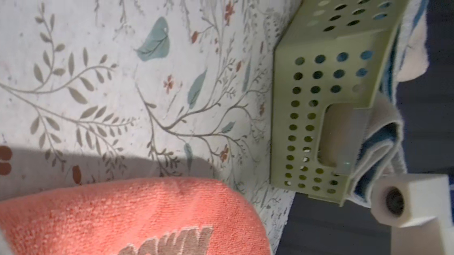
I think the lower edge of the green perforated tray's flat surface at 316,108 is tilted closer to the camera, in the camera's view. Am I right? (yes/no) No
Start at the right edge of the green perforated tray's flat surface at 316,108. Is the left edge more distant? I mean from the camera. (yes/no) Yes
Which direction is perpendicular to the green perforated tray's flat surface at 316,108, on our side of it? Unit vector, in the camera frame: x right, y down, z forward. x=-0.43, y=0.60, z=-0.68
